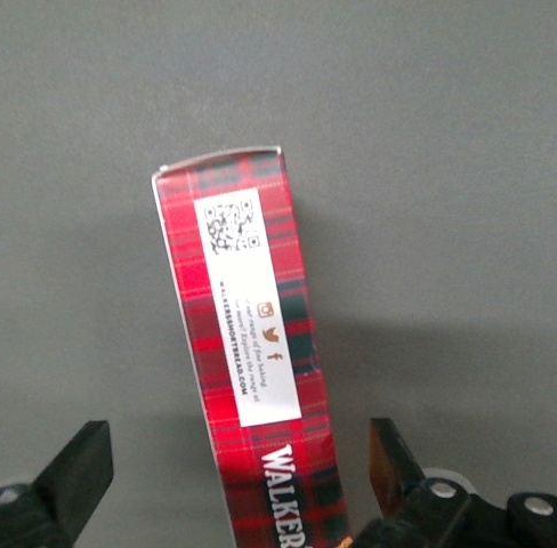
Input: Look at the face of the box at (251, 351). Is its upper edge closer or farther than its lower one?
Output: closer
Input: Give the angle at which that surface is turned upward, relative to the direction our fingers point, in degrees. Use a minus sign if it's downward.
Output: 0
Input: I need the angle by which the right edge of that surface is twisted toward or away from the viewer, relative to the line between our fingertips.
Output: toward by 1°
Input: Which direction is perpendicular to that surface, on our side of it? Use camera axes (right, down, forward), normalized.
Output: x=0.01, y=0.16, z=-0.99
